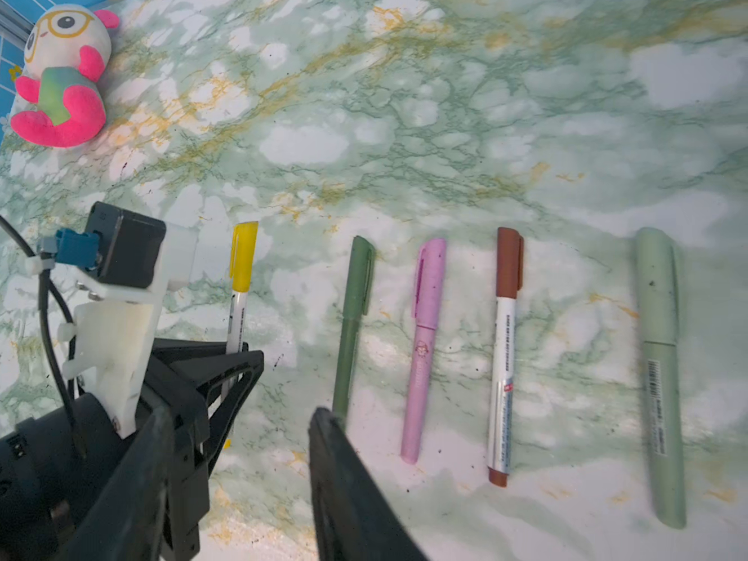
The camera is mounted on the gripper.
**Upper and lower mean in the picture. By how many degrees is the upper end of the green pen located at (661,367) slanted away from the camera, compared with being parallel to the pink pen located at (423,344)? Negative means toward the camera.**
-3

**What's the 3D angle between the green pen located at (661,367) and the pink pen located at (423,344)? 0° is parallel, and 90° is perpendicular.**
4°

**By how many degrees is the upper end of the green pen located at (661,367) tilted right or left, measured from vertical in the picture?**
left by 3°

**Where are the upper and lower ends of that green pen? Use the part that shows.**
(654,228) and (669,526)

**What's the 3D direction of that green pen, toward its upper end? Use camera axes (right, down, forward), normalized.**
[0.10, -0.99, 0.06]

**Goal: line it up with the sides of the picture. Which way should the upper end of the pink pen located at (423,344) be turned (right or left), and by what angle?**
turn it left by 6°

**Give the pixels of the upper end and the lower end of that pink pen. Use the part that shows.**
(434,237) and (410,463)

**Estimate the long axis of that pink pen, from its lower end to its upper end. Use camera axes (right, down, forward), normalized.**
[0.16, -0.98, 0.10]

